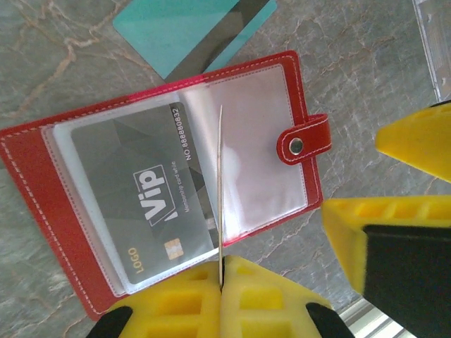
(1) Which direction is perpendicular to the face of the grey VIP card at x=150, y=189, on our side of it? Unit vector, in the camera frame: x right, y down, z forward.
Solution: (0.39, 0.17, -0.90)
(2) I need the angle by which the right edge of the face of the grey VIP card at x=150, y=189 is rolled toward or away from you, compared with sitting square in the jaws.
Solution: away by 24°
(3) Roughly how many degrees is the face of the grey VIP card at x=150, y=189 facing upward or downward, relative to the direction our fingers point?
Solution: up by 14°
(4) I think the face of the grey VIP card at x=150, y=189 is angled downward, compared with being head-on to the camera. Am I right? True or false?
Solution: true
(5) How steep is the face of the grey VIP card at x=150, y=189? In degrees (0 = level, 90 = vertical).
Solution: 4°
